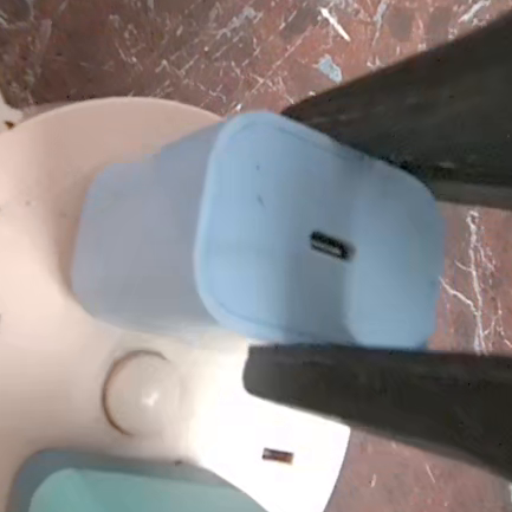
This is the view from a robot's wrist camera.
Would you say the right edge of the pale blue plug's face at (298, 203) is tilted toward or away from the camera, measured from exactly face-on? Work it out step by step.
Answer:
Normal (right, down, forward): x=0.56, y=-0.02, z=-0.83
Result: Away from the camera
